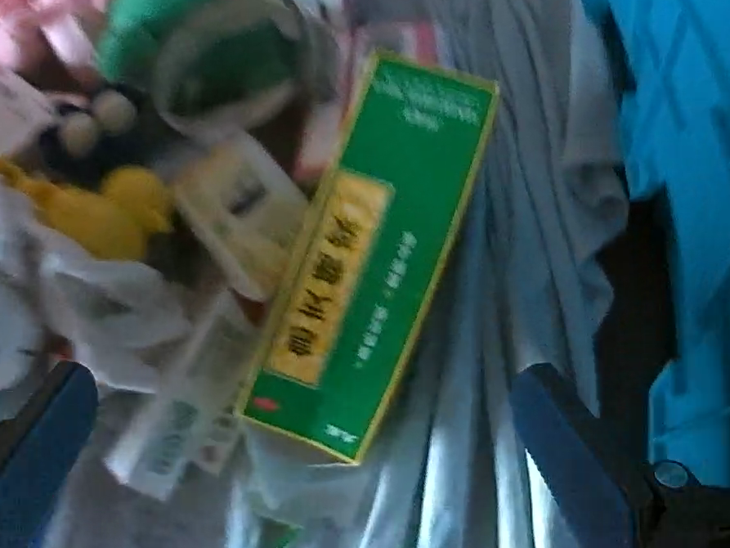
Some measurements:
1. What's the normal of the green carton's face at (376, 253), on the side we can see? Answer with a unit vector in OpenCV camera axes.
[-0.11, 0.00, -0.99]
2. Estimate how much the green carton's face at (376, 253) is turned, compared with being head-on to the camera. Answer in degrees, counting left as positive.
5
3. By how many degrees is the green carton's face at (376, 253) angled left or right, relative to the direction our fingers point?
14 deg left.
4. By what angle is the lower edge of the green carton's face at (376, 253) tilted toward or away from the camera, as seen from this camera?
2 deg toward the camera.
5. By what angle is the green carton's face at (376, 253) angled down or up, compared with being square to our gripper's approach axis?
21 deg up.
